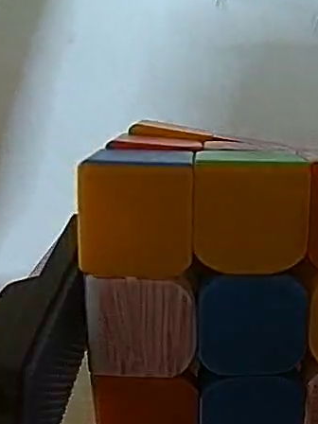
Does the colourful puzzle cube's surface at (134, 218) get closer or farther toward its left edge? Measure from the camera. Farther
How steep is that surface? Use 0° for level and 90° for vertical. 38 degrees
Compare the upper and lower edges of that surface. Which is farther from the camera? Lower
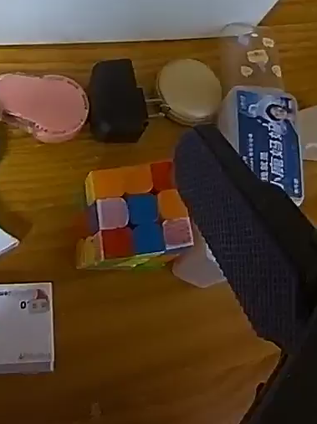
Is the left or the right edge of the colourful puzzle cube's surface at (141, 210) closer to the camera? Left
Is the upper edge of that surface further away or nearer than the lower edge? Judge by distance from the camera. Further away
